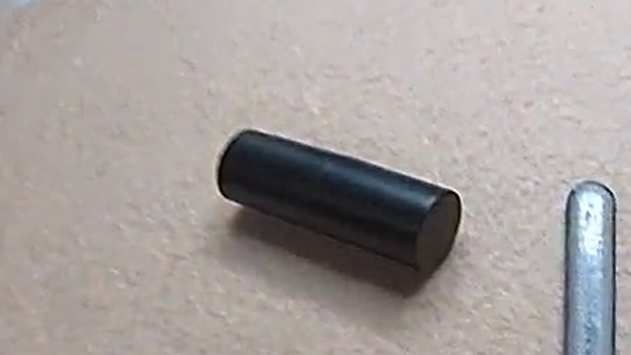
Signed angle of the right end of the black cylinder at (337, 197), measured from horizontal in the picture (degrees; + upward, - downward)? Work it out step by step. Ends: right (453, 240); left (220, 156)
Result: -20
